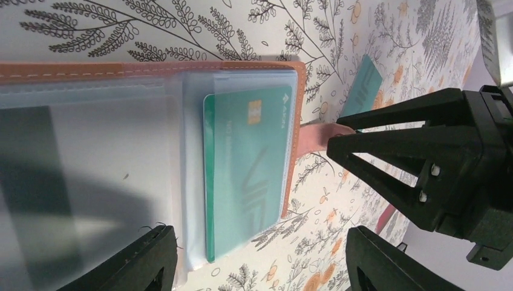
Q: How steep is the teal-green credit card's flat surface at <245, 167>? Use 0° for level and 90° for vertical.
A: 1 degree
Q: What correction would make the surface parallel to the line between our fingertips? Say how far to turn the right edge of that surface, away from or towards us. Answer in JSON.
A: {"turn": "towards", "degrees": 46}
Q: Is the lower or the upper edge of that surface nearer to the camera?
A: upper
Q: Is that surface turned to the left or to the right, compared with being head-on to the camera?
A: right
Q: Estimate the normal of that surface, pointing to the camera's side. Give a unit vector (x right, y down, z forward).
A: x=0.71, y=0.31, z=-0.64
